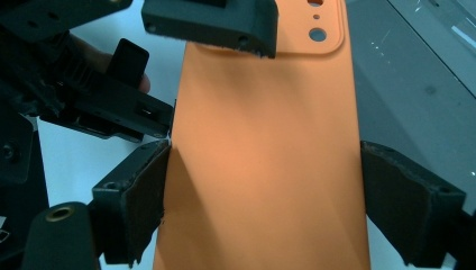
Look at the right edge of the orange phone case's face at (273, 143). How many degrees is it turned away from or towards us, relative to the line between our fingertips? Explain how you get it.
Normal (right, down, forward): x=-0.04, y=-0.25, z=-0.97
Line between the fingertips: x=1.00, y=0.01, z=0.01
Result: 3 degrees towards
